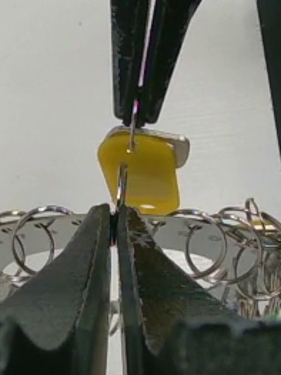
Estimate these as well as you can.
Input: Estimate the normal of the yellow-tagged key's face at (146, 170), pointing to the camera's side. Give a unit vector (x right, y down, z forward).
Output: (0.06, 0.74, -0.67)
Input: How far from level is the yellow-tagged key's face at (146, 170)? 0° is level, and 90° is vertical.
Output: 73 deg
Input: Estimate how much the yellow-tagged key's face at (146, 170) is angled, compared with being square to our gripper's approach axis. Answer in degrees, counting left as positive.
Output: -2
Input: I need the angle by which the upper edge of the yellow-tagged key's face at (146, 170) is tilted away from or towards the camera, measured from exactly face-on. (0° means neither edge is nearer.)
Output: Towards by 46 deg
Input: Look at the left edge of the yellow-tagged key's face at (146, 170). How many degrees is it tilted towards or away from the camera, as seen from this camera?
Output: Towards by 5 deg
